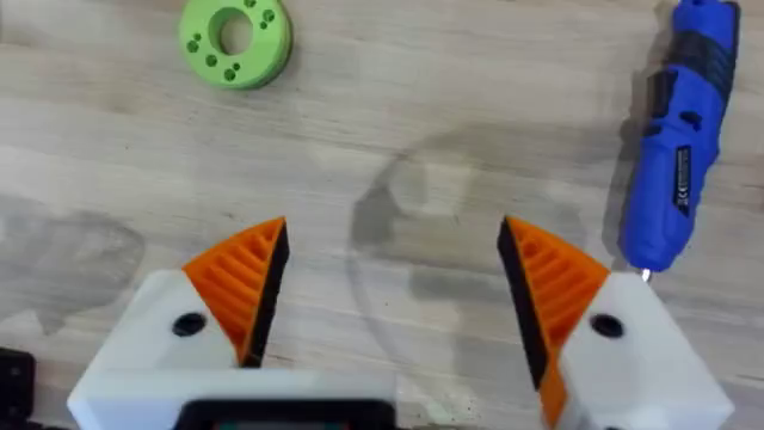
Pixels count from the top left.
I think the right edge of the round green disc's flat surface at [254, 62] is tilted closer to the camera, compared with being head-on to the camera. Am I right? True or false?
True
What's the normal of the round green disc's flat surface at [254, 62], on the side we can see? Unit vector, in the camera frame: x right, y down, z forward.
[-0.09, 0.13, -0.99]
